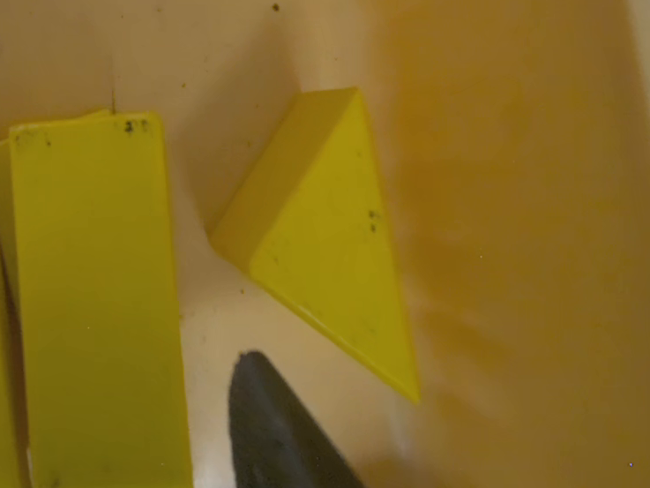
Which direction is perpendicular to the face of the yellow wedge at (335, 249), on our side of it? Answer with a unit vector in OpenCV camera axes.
x=0.44, y=0.21, z=-0.87
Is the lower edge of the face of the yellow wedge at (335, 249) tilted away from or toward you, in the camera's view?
away from me
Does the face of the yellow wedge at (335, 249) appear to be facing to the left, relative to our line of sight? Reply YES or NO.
NO
